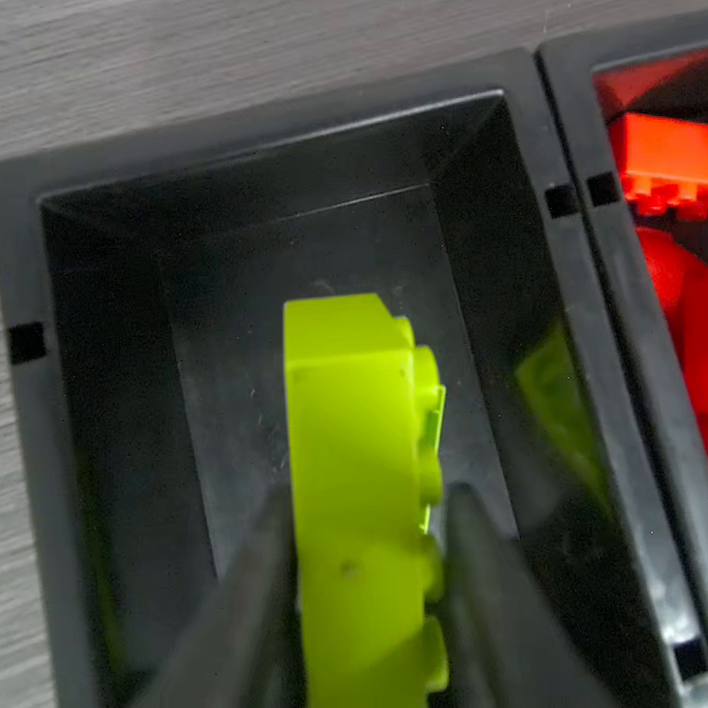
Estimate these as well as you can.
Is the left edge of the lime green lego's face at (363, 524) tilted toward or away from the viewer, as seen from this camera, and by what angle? Toward the viewer by 4 degrees
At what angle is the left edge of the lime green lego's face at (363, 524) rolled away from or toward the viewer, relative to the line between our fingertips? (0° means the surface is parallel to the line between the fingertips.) Toward the viewer by 3 degrees
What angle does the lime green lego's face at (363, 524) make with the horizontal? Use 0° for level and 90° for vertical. 13 degrees
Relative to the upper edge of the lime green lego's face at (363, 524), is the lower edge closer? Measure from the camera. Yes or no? No
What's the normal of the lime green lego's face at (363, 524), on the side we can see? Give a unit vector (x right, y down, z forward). x=0.04, y=0.29, z=-0.96
